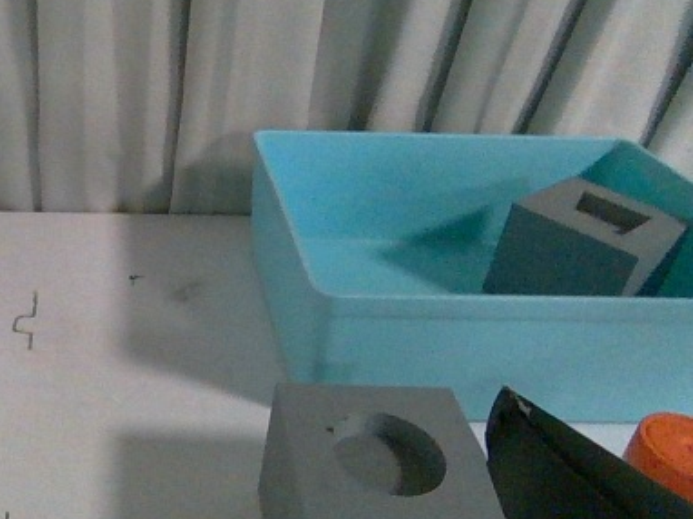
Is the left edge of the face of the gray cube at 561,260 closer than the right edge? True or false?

False

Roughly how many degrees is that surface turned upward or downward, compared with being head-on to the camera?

18 deg downward

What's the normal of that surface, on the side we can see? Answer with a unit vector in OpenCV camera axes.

[-0.63, 0.28, -0.73]

